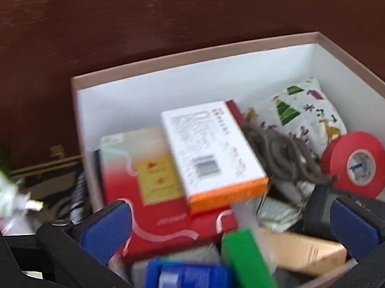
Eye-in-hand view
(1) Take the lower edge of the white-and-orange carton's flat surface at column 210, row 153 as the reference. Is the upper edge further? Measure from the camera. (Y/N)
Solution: Y
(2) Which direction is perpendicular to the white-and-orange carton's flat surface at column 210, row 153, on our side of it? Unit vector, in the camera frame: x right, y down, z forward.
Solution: [-0.02, -0.71, -0.70]
